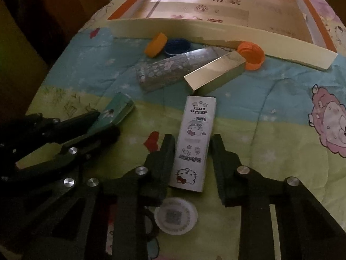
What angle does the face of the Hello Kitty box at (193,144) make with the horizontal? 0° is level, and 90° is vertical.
1°.

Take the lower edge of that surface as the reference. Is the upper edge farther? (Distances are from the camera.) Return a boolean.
True

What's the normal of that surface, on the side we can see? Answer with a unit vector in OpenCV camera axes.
x=-0.19, y=-0.33, z=-0.92

